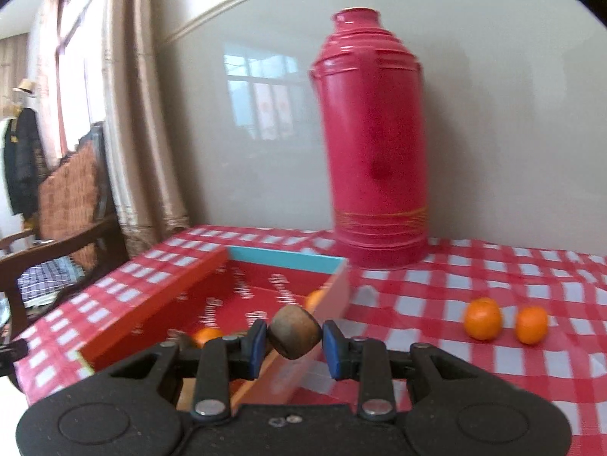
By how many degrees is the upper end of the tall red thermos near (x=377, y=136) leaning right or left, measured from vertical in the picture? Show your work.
Ends: upper (x=354, y=7); lower (x=385, y=269)
Result: left by 7 degrees
